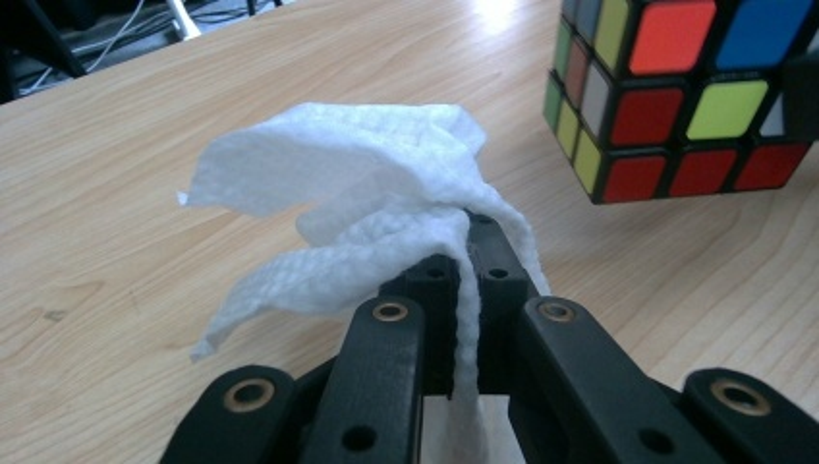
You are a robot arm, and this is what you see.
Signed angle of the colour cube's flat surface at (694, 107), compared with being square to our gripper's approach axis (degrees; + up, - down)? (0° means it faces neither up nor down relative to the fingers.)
-26
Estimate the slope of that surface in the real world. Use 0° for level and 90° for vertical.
80 deg.
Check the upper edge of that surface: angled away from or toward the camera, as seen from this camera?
Toward.
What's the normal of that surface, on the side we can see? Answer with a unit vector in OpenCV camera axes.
[0.00, 0.69, -0.73]
